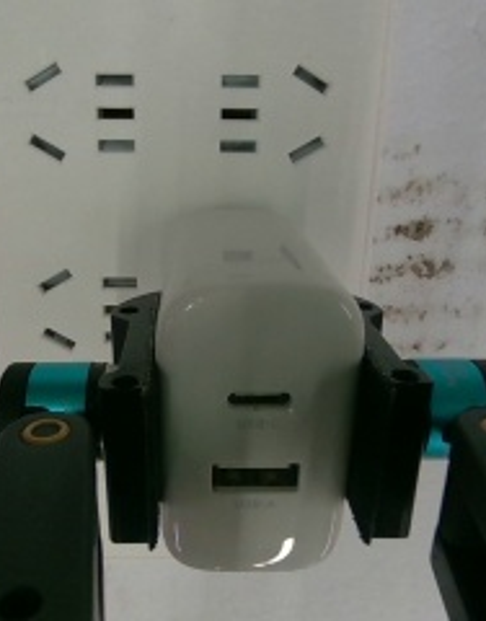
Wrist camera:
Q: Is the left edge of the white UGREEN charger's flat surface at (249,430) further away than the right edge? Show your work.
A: Normal (right, down, forward): (0.12, 0.33, -0.94)
Result: no
